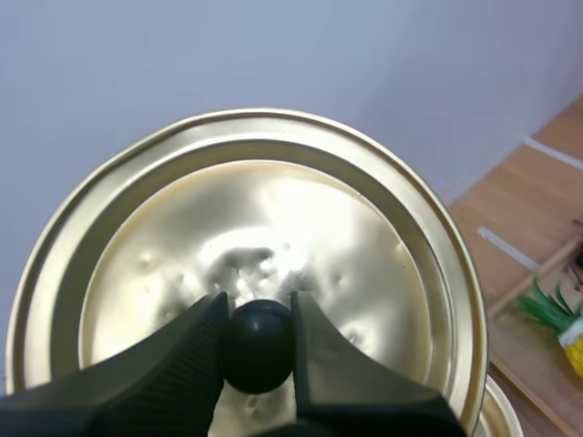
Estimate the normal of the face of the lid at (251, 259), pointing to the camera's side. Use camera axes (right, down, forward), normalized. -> (0.05, -0.13, -0.99)
